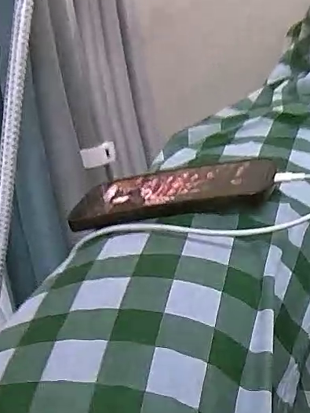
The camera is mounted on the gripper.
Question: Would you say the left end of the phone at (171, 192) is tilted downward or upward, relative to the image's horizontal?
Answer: Down

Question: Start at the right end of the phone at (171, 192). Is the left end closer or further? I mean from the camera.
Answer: Further

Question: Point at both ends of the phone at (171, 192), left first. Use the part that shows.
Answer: (67, 214) and (277, 178)

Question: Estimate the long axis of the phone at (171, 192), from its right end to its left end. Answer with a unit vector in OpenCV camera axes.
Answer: x=-0.95, y=0.12, z=0.28

